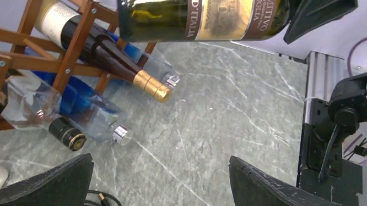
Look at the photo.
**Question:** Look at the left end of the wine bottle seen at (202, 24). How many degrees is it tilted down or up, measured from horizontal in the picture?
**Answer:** Down by 1 deg.

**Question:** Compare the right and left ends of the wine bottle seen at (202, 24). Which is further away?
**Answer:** Right.

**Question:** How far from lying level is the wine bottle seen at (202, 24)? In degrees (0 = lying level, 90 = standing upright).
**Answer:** 1 deg.

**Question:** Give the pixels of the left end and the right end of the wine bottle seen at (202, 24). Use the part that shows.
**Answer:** (119, 25) and (293, 23)

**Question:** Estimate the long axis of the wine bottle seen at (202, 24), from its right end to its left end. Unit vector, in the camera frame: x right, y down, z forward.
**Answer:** x=-0.98, y=0.05, z=-0.19

